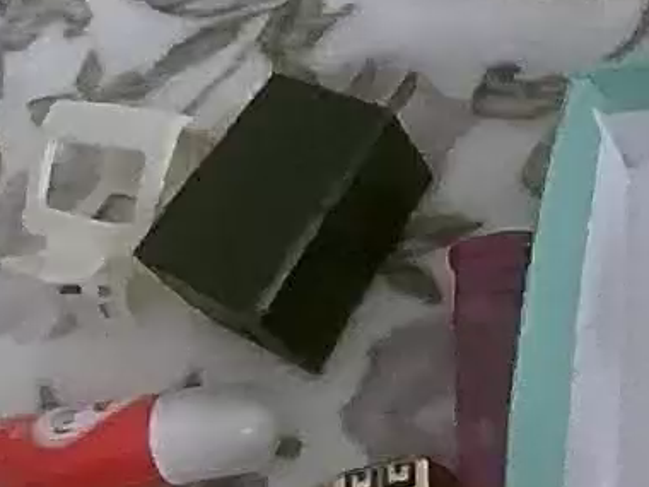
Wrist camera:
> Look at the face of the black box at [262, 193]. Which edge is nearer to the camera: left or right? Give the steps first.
Normal (right, down, forward): (-0.42, -0.50, -0.76)
Result: Right.
